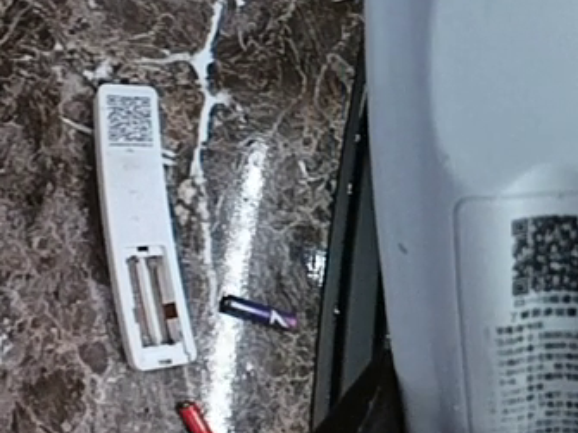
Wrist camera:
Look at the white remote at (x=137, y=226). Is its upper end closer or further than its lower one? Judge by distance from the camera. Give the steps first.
Ends: upper (x=123, y=84); lower (x=167, y=367)
Axis, lower to upper (right, down, forward): x=-0.19, y=-0.97, z=0.12
Result: Further.
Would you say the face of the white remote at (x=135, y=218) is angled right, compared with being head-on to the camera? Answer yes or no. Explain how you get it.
Normal (right, down, forward): x=0.44, y=-0.20, z=-0.87
Result: Yes.
